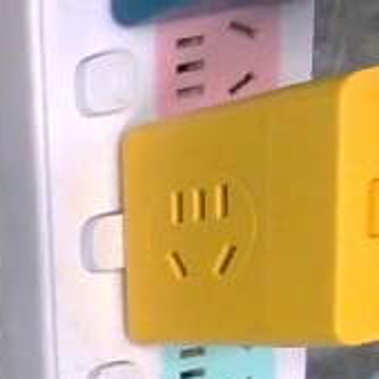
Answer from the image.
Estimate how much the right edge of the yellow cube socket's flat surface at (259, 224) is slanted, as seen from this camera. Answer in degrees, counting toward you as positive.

43

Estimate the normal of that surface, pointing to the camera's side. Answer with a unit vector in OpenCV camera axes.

(-0.71, 0.06, -0.70)

